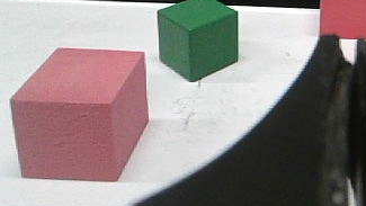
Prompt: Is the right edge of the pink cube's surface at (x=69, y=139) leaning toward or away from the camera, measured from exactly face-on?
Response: toward the camera

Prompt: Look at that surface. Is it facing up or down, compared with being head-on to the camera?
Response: down

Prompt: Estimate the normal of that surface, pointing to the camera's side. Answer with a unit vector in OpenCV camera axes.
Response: (-0.22, 0.58, -0.79)

